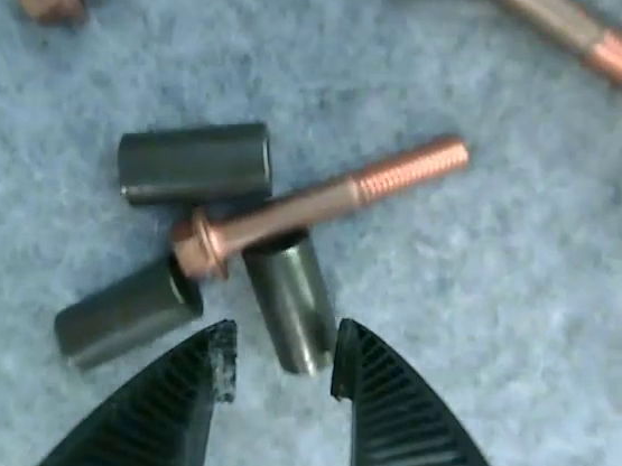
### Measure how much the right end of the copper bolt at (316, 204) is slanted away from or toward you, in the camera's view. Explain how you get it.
Ends: right (466, 148); left (175, 256)
Axis, left to right (right, down, forward): x=0.93, y=-0.35, z=0.07
Result: 6° away from me

